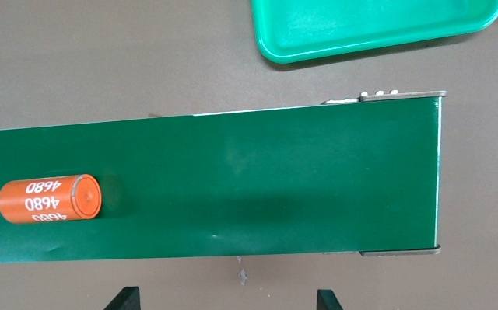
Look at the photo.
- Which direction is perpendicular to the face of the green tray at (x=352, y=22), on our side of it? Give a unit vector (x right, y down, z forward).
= x=-0.09, y=0.04, z=-1.00
